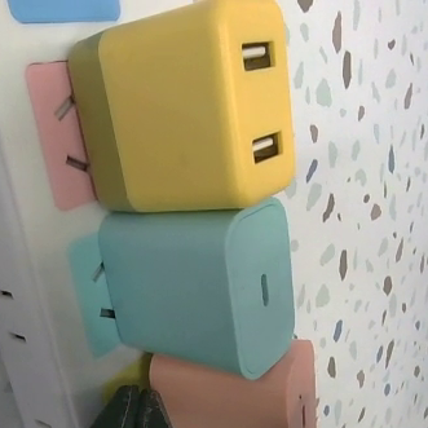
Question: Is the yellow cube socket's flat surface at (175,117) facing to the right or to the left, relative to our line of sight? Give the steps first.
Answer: Normal (right, down, forward): (-0.45, 0.25, -0.86)
Result: Left.

